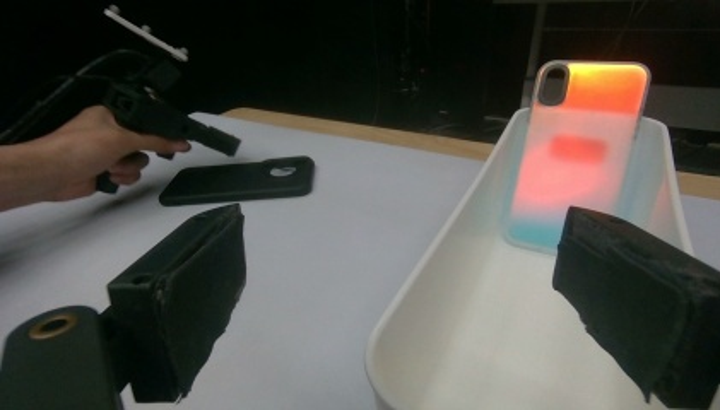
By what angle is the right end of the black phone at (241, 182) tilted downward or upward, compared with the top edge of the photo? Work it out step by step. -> Ends: right (315, 176); left (157, 189)
Result: 5° up.
